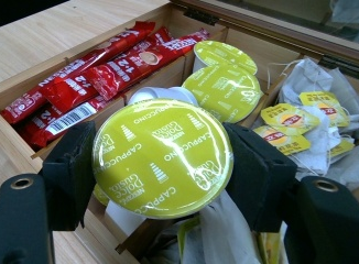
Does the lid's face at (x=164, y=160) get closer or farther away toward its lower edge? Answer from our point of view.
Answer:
closer
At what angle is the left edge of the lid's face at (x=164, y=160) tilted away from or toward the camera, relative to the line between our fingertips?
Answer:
7° away
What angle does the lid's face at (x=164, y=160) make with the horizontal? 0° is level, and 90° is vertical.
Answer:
7°
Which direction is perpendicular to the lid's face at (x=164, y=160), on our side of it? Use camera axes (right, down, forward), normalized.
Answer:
(0.02, -0.59, -0.81)
